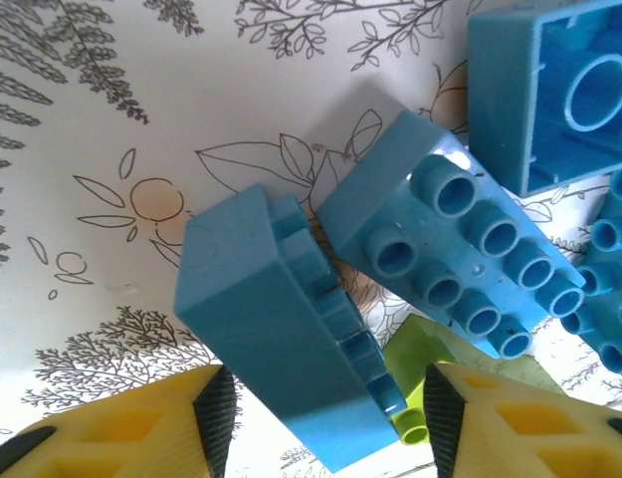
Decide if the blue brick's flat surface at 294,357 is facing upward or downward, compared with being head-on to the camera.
down
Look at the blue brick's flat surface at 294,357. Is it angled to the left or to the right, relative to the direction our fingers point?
right
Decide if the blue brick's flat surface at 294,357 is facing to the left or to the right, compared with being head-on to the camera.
right
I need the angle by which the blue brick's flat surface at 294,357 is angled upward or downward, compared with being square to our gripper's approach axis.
down by 6 degrees
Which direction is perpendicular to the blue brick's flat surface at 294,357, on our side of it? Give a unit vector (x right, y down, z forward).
(0.18, 0.52, -0.84)
